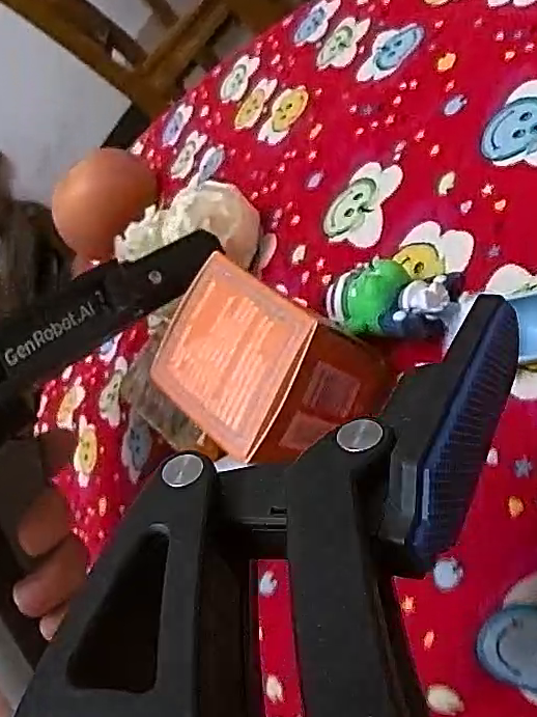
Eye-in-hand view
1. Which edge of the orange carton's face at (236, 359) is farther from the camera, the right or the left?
The left edge
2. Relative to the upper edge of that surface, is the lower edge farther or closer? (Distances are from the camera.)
Closer
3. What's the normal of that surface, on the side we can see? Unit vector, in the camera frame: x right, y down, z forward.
[-0.58, -0.24, -0.78]
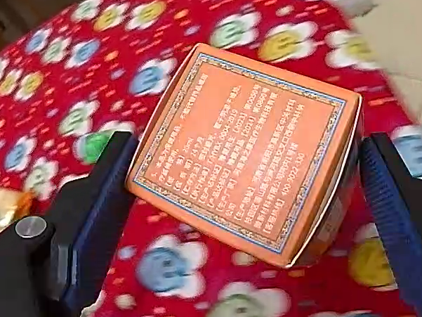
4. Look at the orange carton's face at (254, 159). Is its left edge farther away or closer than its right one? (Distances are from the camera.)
Farther away
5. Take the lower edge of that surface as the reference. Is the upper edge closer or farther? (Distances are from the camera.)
Farther
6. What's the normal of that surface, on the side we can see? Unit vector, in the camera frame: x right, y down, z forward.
[-0.25, -0.25, -0.93]
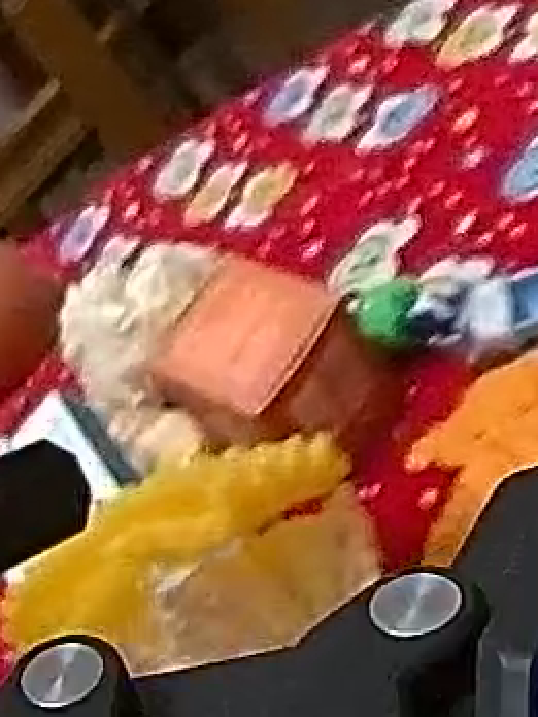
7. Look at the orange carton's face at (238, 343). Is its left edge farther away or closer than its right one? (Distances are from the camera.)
Farther away
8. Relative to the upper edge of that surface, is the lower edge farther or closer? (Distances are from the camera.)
Closer
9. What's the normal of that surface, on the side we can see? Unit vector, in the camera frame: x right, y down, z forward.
[-0.44, -0.58, -0.69]
